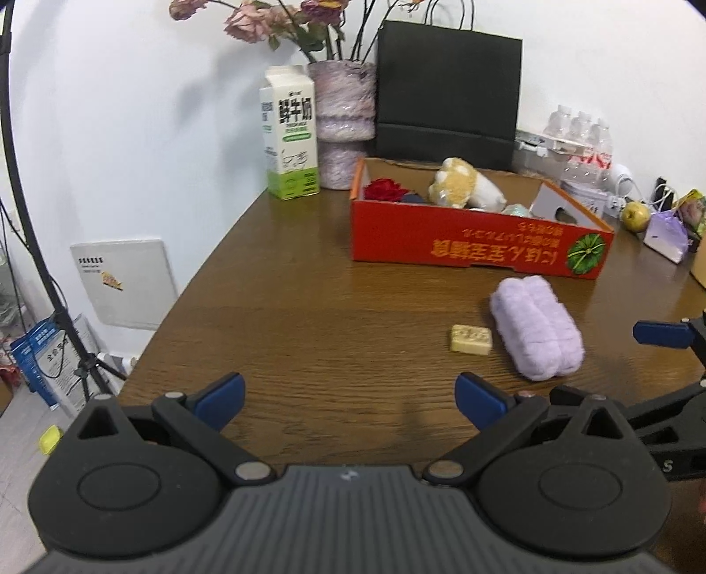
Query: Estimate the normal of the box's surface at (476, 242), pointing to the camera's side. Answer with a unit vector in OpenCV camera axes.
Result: [-0.08, 0.59, -0.80]
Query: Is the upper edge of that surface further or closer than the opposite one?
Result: closer
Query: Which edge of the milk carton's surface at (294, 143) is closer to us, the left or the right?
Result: left
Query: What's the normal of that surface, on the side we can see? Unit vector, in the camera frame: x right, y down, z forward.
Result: [0.54, 0.46, -0.70]
